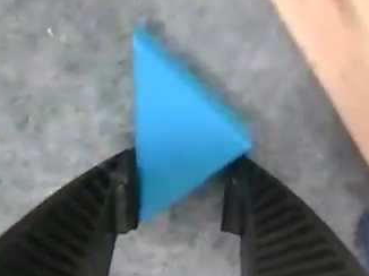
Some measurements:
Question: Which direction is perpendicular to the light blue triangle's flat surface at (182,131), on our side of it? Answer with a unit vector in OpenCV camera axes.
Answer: [-0.05, 0.53, -0.85]

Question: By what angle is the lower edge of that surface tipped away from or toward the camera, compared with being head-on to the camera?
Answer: 31° away

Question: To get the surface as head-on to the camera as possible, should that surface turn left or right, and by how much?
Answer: turn it 3° right

